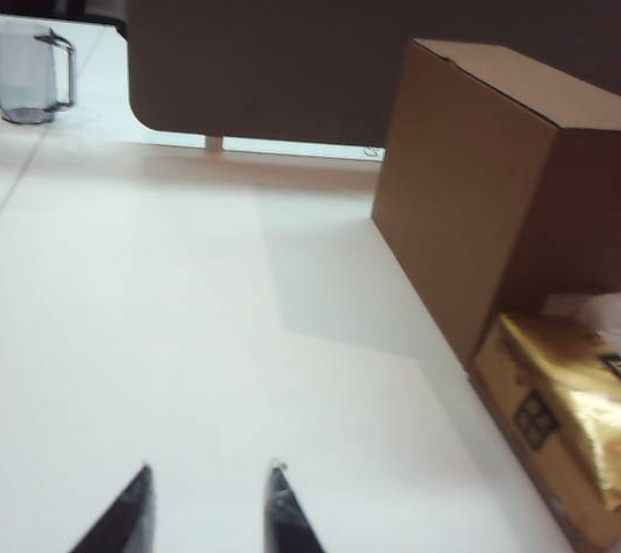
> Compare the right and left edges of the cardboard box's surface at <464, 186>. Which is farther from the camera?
left
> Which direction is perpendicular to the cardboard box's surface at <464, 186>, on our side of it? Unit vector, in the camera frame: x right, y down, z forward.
[-0.97, -0.01, -0.22]
